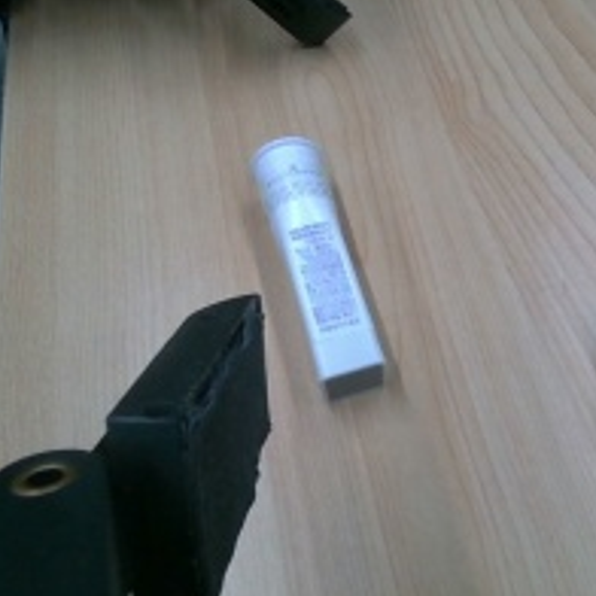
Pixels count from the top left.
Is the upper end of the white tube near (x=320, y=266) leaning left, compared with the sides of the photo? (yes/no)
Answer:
Yes.
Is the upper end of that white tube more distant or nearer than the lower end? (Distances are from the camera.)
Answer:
More distant.
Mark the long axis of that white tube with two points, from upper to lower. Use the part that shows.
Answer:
(x=277, y=139) and (x=363, y=389)
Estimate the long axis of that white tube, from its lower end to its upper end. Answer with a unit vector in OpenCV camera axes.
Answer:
x=-0.26, y=-0.83, z=0.50
